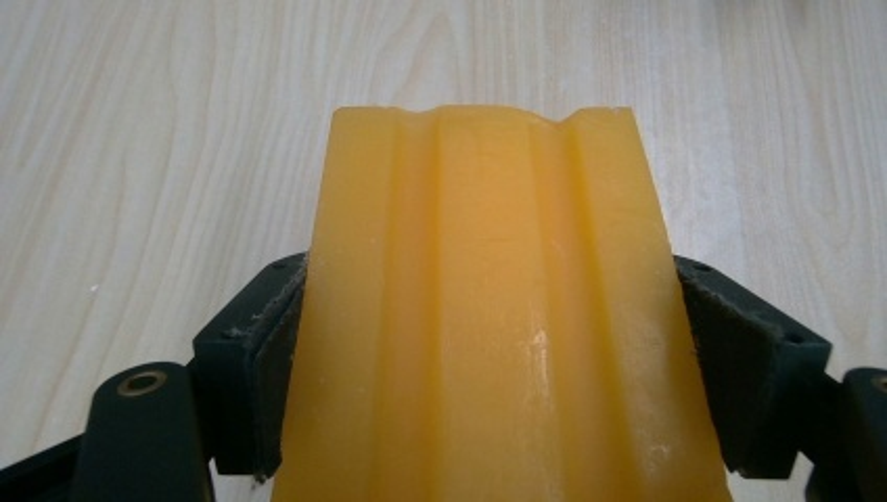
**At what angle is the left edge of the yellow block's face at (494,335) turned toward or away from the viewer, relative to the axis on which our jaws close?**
1° away

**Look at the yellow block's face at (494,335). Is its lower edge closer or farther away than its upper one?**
closer

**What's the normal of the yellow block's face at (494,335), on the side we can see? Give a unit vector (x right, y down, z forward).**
(-0.02, -0.38, -0.92)

